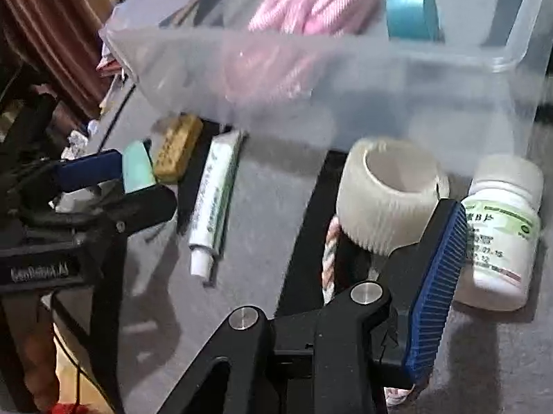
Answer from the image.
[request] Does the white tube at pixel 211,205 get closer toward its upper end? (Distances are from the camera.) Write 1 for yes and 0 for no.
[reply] 0
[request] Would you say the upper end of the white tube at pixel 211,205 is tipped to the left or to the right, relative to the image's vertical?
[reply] right
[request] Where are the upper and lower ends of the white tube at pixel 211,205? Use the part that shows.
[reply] 231,129 and 198,282
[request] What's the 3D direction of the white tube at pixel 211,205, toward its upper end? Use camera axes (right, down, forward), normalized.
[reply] [0.16, -0.87, 0.46]
